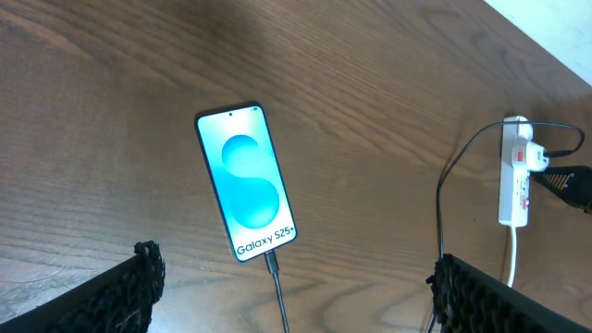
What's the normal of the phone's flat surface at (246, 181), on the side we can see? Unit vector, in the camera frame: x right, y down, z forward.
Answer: x=0.44, y=-0.05, z=-0.90
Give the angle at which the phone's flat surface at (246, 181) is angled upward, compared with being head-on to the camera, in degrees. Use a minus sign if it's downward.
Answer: 0
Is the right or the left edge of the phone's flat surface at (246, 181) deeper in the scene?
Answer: the right edge
